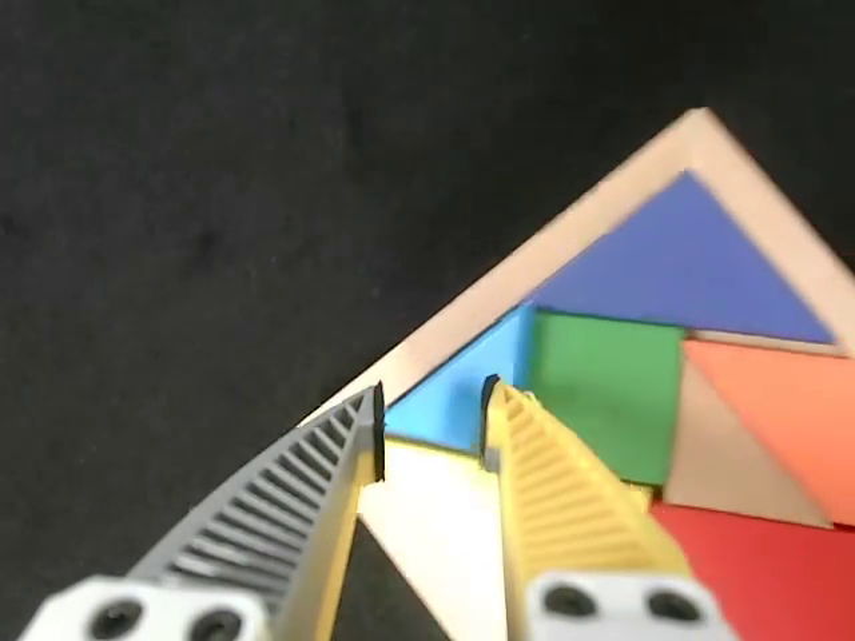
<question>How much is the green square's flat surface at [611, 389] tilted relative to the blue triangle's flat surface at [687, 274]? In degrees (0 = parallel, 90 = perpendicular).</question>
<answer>2 degrees.</answer>
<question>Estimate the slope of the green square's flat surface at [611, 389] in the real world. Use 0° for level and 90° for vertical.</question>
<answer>4 degrees.</answer>
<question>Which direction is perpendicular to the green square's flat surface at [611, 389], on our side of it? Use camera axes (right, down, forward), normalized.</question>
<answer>x=-0.19, y=0.02, z=-0.98</answer>
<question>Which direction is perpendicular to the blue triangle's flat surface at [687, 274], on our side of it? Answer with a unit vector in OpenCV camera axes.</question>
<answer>x=-0.16, y=0.02, z=-0.99</answer>
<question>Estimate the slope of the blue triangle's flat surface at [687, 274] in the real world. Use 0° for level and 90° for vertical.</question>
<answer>2 degrees.</answer>
